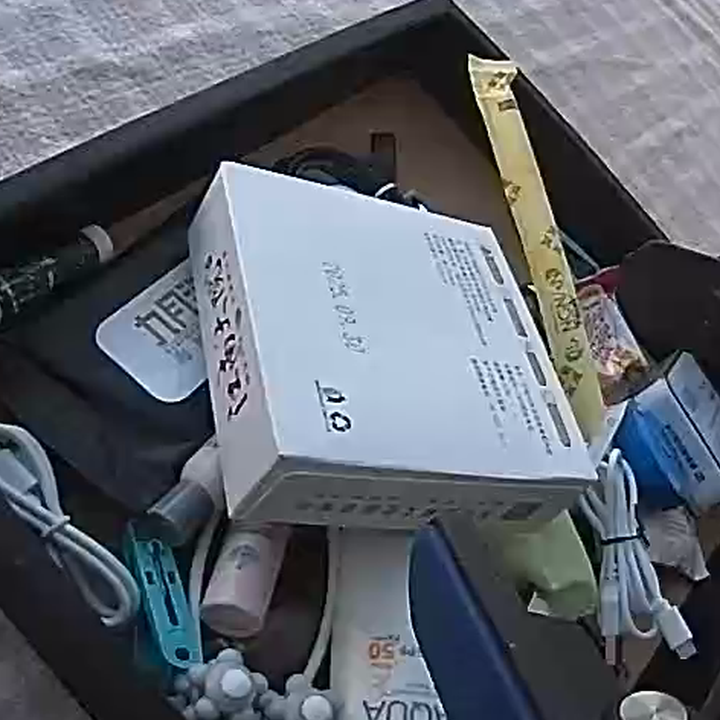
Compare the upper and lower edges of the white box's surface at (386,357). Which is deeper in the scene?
The upper edge

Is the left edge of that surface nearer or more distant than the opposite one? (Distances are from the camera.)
Nearer

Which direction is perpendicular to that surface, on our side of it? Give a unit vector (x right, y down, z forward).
(0.47, -0.60, -0.64)

